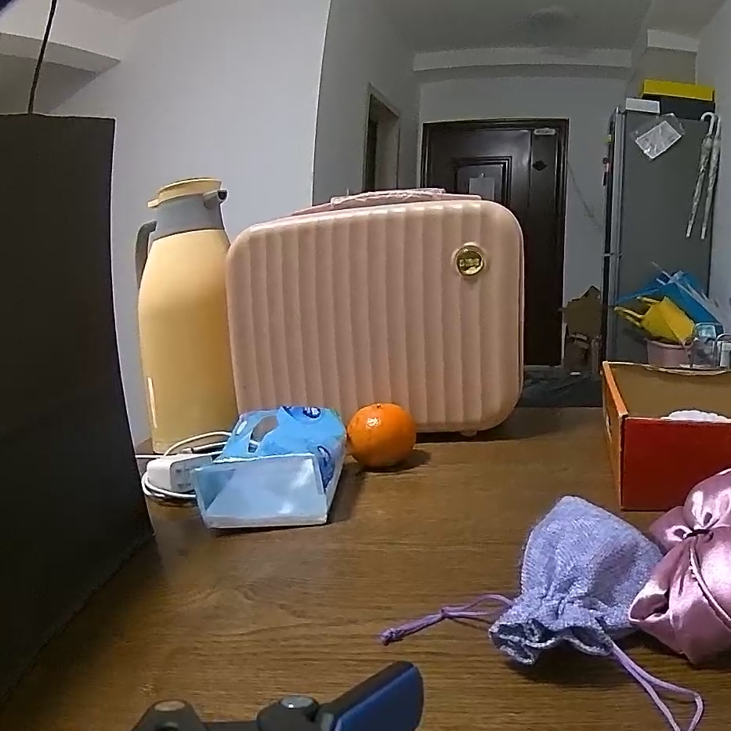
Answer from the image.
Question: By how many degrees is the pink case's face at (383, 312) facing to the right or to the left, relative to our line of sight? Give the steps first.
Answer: Normal (right, down, forward): x=-0.24, y=0.18, z=-0.95
Result: left by 13°

